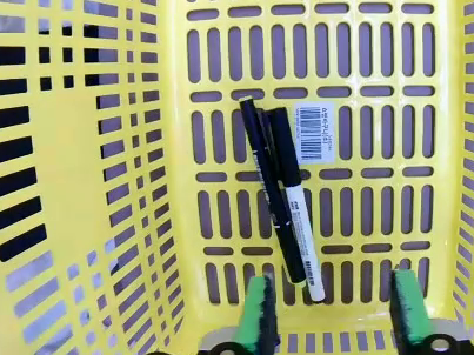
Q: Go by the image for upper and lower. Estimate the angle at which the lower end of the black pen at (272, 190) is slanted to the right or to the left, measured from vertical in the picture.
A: 17° right
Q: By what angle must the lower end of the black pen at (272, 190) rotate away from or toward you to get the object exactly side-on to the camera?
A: turn it 16° toward me
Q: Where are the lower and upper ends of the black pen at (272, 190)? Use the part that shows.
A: (300, 282) and (245, 99)
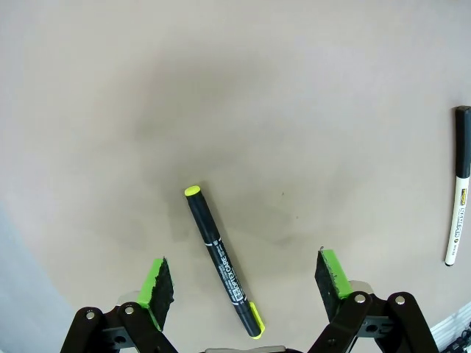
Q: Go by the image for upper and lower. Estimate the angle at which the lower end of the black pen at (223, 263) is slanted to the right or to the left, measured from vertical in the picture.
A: 24° right
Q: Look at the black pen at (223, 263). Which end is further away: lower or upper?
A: lower
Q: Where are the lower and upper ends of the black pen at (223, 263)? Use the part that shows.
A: (258, 338) and (190, 186)
